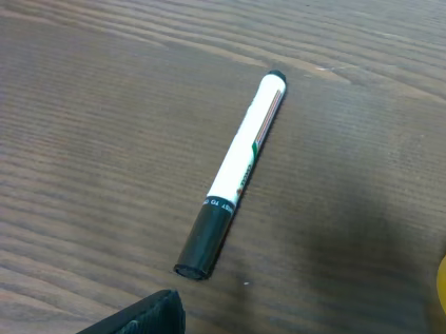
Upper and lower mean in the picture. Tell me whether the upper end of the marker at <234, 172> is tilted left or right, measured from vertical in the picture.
right
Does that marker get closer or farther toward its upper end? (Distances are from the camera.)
farther
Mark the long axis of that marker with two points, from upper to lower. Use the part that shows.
<278, 71> and <189, 277>
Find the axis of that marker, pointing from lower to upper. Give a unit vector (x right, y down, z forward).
x=0.36, y=-0.79, z=0.50
